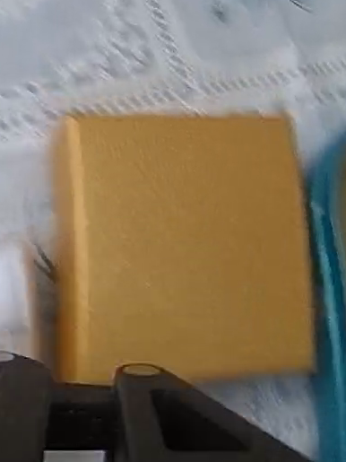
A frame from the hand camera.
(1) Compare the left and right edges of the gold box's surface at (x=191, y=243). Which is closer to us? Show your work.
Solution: Normal (right, down, forward): x=0.33, y=-0.19, z=-0.92
Result: The left edge
